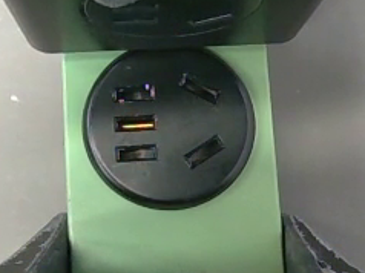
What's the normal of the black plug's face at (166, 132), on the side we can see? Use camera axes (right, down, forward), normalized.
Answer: [0.02, -0.14, -0.99]
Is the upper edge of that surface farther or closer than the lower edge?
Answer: Farther
